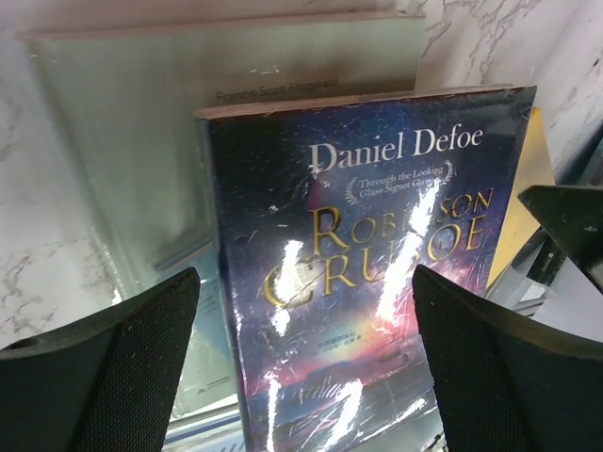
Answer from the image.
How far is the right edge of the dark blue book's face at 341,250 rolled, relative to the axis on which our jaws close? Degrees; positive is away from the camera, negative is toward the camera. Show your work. Normal (right, down, forward): (0.40, 0.42, -0.82)
Line between the fingertips: (1.00, -0.01, -0.02)
Result: 24
